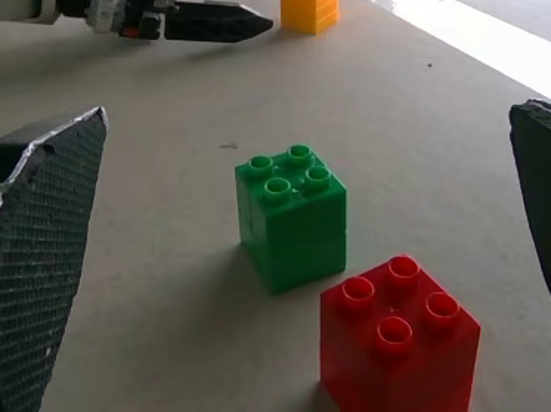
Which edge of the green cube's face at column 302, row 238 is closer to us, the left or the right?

The left edge

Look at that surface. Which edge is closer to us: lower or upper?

The upper edge

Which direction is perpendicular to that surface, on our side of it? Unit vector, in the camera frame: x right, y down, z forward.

[0.40, 0.52, -0.75]

